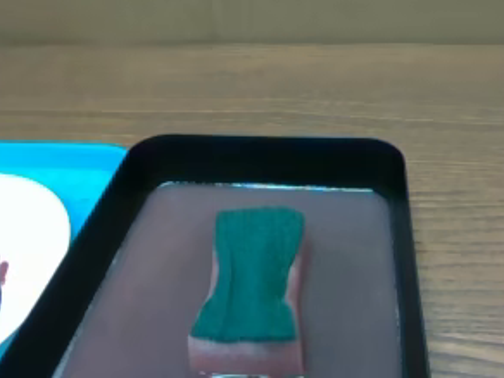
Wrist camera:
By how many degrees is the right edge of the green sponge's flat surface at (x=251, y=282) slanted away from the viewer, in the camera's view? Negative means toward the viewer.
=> -8
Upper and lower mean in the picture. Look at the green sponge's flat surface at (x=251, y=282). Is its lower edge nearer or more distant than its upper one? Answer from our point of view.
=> nearer
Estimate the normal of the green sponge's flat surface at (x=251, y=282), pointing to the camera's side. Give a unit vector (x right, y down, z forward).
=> x=-0.10, y=-0.76, z=-0.64
